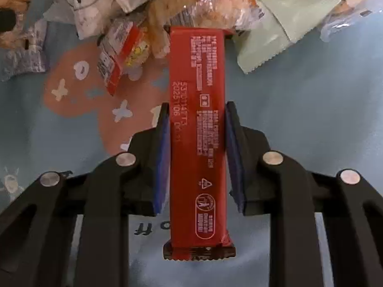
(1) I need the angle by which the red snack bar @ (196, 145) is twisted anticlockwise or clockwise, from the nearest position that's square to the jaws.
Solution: 0°
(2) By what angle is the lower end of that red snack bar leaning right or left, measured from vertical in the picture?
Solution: 0°
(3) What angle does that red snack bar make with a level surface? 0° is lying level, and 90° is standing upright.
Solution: 3°
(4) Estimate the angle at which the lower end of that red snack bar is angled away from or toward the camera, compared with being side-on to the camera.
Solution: 7° away
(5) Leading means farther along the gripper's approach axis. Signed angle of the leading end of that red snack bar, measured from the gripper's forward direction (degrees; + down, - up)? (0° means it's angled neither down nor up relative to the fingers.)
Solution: -58
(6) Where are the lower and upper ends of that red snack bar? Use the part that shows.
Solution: (196, 261) and (197, 26)
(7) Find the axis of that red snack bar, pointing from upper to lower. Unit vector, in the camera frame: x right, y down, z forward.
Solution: [-0.01, 1.00, 0.09]
